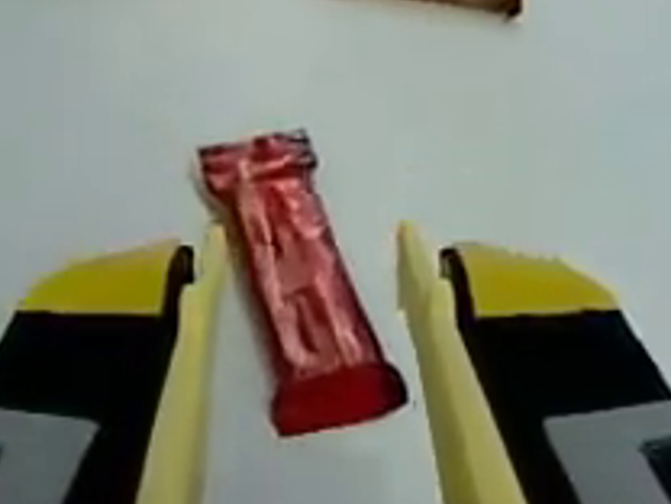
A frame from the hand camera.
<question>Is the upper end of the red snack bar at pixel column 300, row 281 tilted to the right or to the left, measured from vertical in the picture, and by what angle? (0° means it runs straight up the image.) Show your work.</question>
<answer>Ends: upper column 255, row 135; lower column 349, row 425
Result: 18° to the left</answer>
